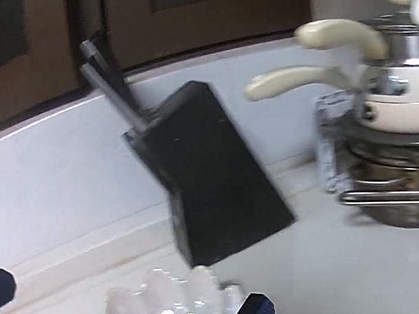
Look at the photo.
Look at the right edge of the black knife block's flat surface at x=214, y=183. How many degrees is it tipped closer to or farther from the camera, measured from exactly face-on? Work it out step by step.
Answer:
Normal (right, down, forward): [0.31, 0.26, -0.91]
Result: Farther by 20°.
